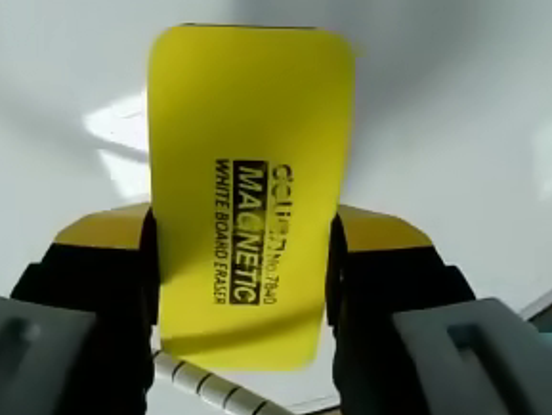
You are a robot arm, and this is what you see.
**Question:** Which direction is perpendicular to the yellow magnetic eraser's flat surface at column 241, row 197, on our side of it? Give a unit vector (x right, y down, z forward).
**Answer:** [0.06, 0.42, -0.91]

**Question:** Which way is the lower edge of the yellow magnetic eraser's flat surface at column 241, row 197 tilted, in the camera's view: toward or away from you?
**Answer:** Away from me

